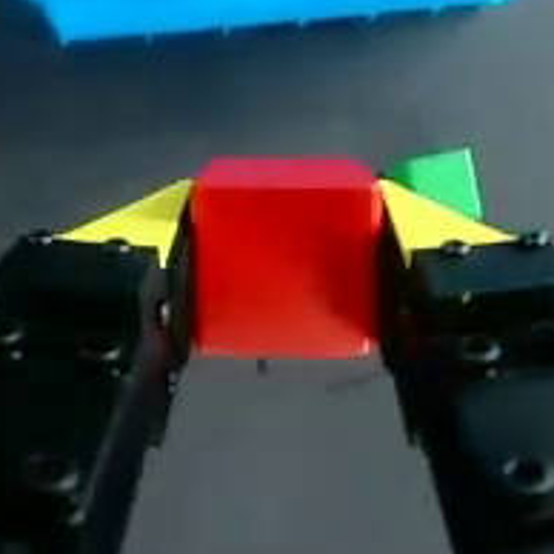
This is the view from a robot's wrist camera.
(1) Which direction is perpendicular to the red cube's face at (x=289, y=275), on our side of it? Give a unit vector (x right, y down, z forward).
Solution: x=-0.01, y=0.41, z=-0.91
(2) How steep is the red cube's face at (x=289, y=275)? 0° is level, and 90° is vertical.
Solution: 24°
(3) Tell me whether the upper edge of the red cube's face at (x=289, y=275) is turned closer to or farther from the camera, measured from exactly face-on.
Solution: Closer
